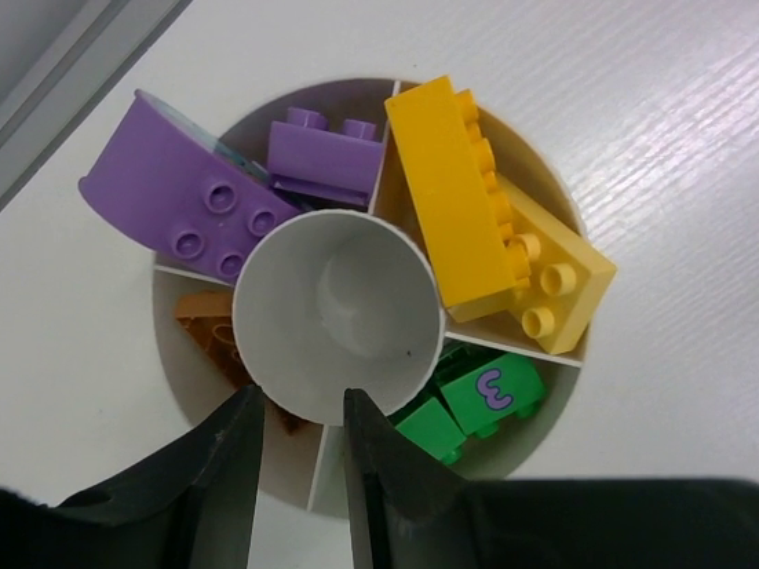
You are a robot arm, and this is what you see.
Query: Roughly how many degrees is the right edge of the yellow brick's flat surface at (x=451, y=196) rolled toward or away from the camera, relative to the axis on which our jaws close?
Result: Toward by 20 degrees.
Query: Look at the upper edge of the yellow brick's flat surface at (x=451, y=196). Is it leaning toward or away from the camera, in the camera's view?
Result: Away.
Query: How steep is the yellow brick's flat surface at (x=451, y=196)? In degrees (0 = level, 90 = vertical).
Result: 14 degrees.
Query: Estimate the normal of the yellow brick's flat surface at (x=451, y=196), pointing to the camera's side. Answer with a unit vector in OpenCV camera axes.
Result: (-0.24, -0.17, -0.96)
